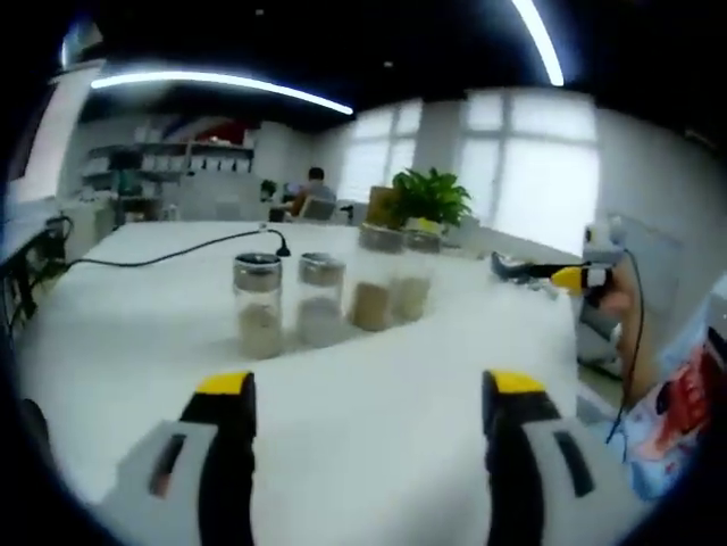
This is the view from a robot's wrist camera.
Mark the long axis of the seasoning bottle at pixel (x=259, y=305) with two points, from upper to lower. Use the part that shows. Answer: (x=257, y=253) and (x=264, y=358)
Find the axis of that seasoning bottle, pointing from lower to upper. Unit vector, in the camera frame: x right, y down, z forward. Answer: (0.11, -0.95, -0.28)
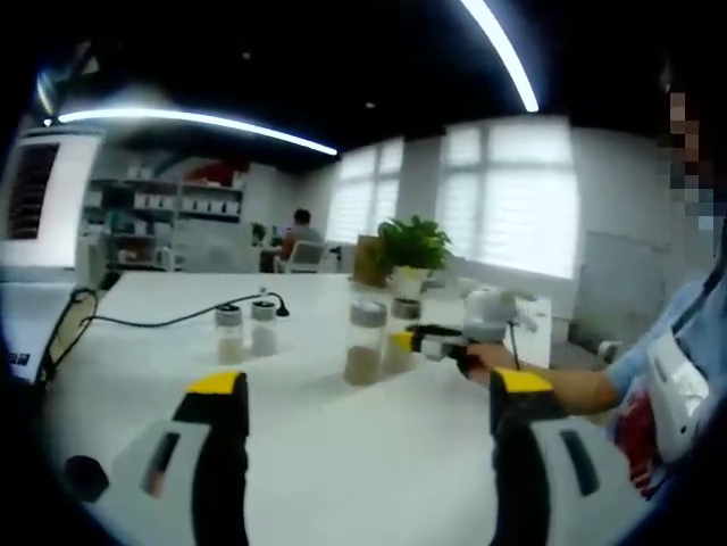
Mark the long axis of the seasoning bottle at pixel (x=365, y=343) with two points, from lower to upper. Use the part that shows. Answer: (x=360, y=385) and (x=370, y=300)
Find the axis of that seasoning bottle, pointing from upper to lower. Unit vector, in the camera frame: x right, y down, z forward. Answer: (-0.11, 0.98, 0.14)
